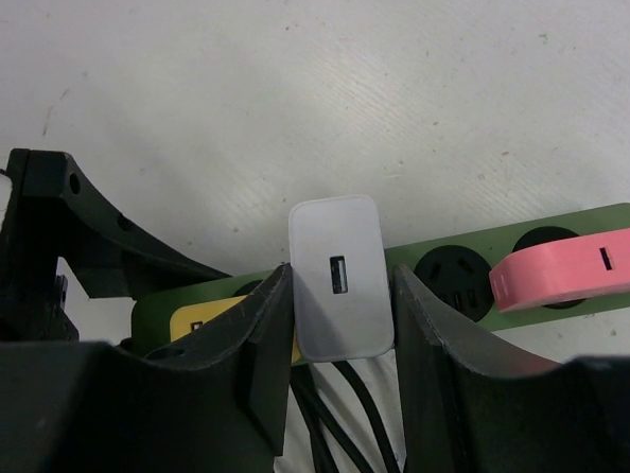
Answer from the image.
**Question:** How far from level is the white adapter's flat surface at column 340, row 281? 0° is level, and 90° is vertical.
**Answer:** 19°.

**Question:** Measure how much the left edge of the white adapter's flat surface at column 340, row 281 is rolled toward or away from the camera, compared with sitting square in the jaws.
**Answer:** 1° away.

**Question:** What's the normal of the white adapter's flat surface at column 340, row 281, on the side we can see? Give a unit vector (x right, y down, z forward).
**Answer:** (-0.10, -0.24, -0.97)

